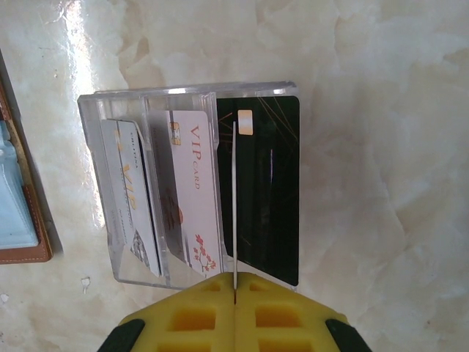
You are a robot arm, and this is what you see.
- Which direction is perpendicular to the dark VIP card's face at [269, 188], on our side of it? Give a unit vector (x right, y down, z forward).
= x=-0.63, y=0.24, z=-0.74
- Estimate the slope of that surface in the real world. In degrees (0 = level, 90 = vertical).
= 36 deg
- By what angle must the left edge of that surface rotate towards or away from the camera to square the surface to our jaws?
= Turn it 39 deg towards the camera
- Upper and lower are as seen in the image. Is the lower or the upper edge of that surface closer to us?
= Upper
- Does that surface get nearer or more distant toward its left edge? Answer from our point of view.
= More distant
